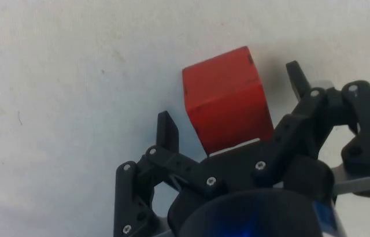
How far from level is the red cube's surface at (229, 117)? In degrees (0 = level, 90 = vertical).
2°.
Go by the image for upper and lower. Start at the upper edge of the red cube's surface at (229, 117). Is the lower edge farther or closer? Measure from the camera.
Farther.
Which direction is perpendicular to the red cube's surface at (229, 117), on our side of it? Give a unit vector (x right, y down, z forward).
(0.05, 0.60, -0.80)
